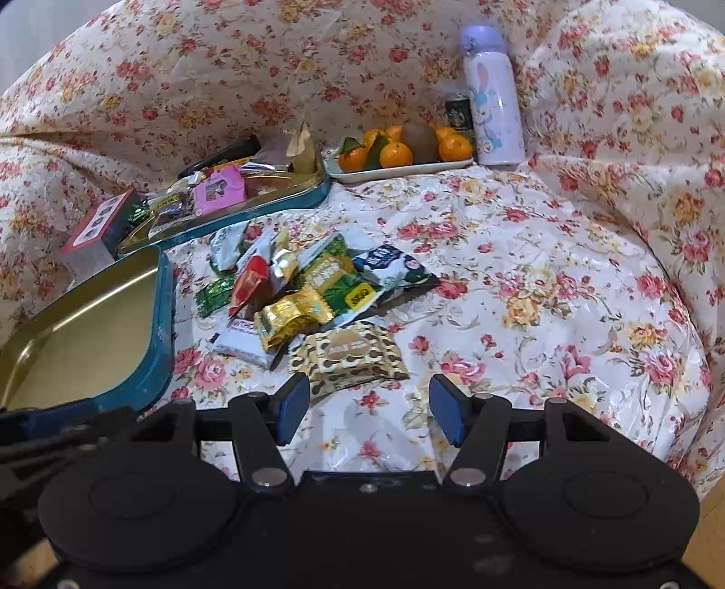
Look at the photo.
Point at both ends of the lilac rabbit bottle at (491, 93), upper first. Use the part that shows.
(477, 24) and (500, 164)
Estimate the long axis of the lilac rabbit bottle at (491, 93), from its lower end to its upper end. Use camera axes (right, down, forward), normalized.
(-0.16, -0.92, -0.37)
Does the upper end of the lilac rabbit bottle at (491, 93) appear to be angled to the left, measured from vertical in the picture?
Yes.
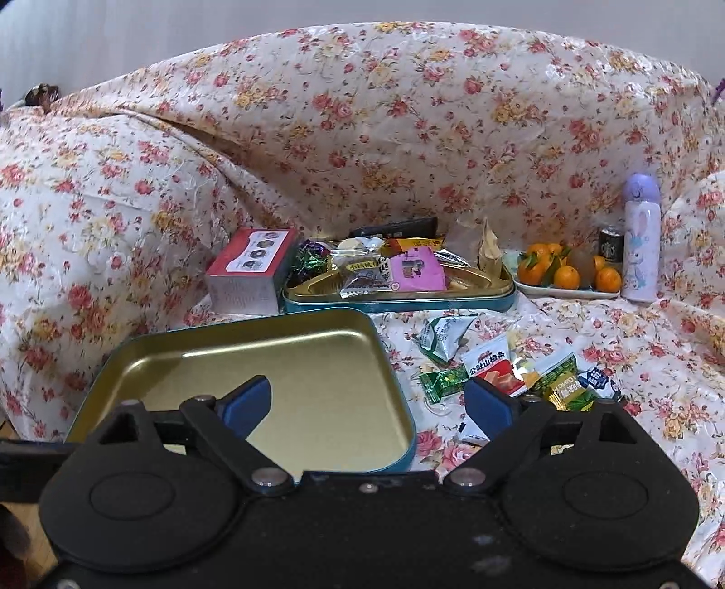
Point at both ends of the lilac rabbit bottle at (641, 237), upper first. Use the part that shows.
(638, 173) and (638, 301)
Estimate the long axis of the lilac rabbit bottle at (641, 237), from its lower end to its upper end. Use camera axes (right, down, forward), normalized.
(-0.01, -0.99, -0.13)
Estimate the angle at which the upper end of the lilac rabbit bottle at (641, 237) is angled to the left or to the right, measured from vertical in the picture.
0 deg.
